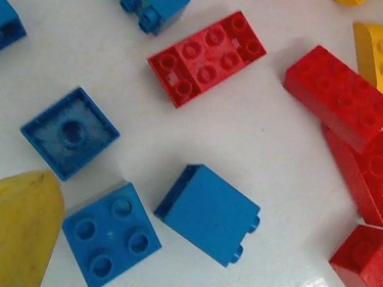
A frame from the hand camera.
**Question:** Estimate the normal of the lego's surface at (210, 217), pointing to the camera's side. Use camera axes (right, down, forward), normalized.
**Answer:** x=0.23, y=-0.05, z=-0.97

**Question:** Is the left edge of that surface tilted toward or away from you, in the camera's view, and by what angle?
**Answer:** 16 degrees toward me

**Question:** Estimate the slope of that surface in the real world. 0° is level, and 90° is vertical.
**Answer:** 0 degrees

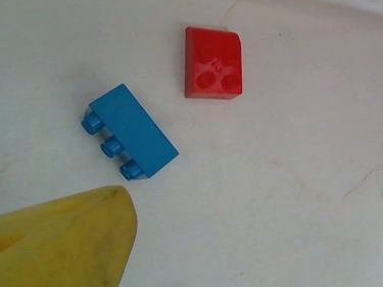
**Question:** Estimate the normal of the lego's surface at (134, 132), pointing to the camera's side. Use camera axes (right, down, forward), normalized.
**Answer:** x=0.27, y=-0.08, z=-0.96

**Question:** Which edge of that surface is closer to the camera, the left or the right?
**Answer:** the left edge

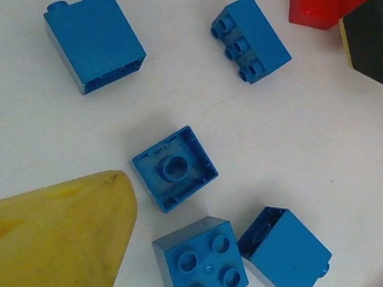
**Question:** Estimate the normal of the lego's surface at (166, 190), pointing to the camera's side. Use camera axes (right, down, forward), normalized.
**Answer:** x=0.22, y=-0.15, z=-0.96

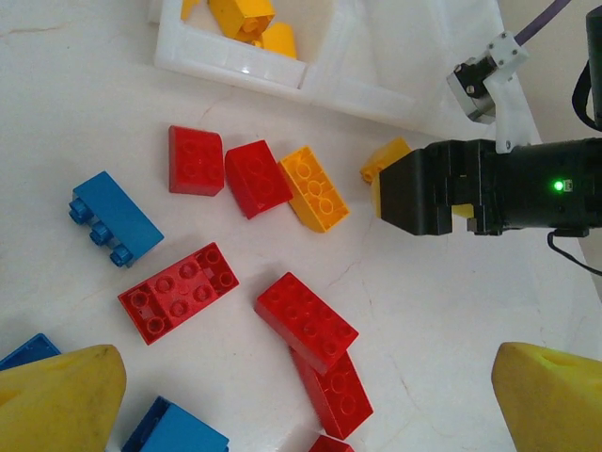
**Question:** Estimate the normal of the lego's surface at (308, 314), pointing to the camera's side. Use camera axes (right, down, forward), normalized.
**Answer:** x=0.17, y=-0.53, z=-0.83

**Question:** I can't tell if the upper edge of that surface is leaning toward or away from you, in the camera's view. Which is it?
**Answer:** away from me

